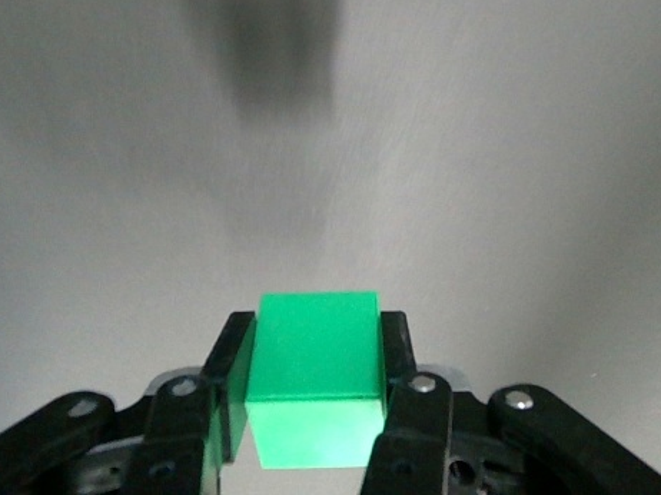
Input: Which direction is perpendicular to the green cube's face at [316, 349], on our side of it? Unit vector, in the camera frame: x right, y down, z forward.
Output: (-0.04, -0.72, -0.69)
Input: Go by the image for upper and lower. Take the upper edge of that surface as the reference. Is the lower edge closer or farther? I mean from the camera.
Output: Closer.
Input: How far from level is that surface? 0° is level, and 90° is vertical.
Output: 86 deg.
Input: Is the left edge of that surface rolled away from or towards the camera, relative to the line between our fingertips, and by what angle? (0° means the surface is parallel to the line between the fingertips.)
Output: 0 deg.
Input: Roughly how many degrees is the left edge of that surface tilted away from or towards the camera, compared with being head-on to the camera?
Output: Away from the camera by 4 deg.
